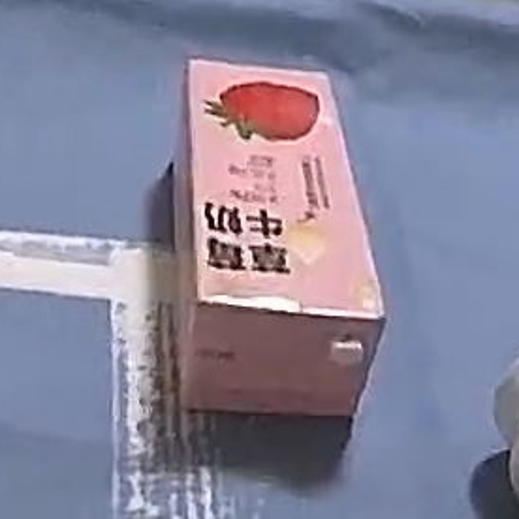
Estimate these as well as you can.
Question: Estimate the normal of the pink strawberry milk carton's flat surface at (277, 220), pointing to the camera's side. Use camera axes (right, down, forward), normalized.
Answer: (0.17, -0.76, -0.63)

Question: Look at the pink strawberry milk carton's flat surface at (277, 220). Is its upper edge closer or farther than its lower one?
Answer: farther

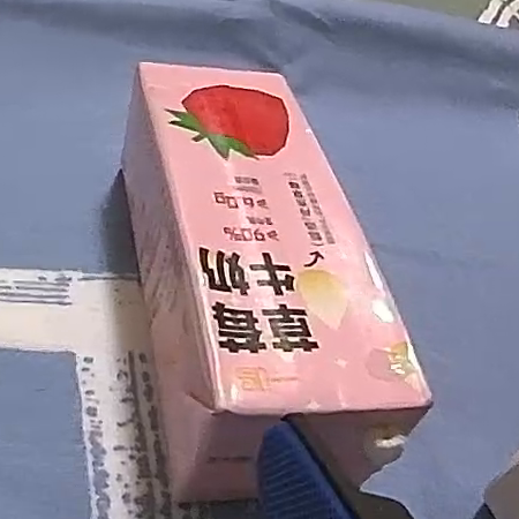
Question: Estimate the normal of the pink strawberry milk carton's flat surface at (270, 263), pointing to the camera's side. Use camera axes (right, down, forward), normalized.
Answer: (0.29, -0.68, -0.67)

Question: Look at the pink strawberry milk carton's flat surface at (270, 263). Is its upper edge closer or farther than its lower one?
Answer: farther

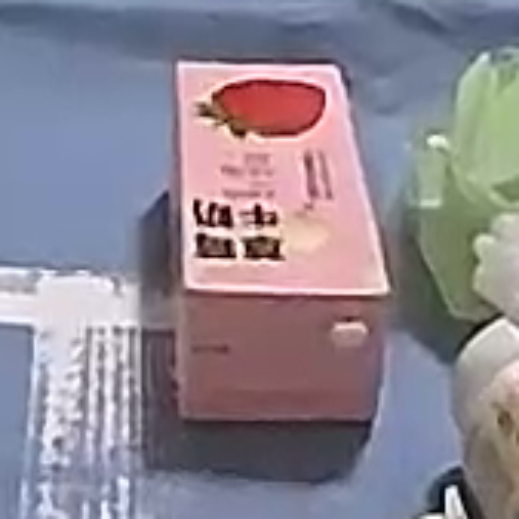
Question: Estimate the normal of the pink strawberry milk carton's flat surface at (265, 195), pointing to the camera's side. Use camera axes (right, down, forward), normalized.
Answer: (0.07, -0.84, -0.53)

